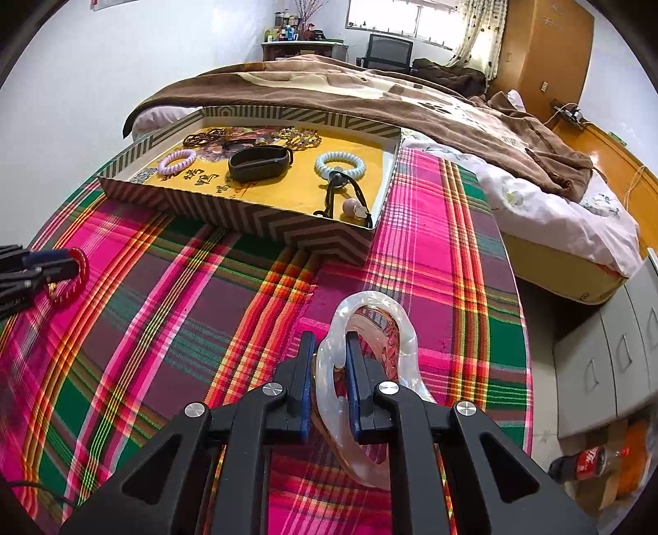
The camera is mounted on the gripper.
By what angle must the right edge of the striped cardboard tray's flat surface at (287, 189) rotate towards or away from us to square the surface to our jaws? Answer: turn it towards us by 4 degrees
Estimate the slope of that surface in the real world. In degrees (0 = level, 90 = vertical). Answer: 1 degree
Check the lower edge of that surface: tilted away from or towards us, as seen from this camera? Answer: towards
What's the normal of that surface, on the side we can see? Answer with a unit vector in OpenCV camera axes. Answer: [0.08, -0.63, -0.78]
